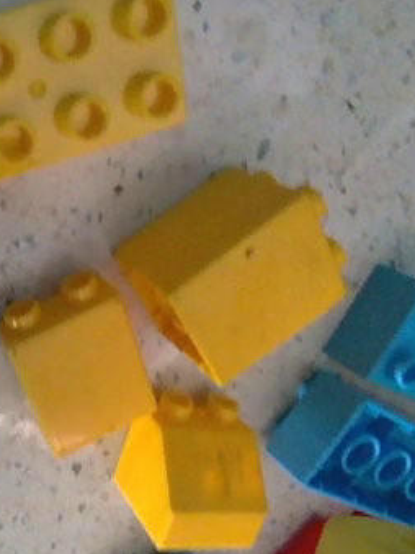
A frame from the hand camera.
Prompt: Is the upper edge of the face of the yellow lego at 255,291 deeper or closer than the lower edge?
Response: closer

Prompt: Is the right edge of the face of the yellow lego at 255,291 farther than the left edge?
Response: yes

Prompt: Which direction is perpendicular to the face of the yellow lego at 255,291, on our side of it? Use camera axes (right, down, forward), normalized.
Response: x=0.51, y=0.34, z=-0.79

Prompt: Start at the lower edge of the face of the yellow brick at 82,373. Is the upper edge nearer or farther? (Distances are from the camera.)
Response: nearer

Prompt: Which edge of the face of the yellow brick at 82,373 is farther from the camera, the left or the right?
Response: right

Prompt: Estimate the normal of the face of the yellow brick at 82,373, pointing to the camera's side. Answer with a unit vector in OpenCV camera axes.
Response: x=0.50, y=0.34, z=-0.80

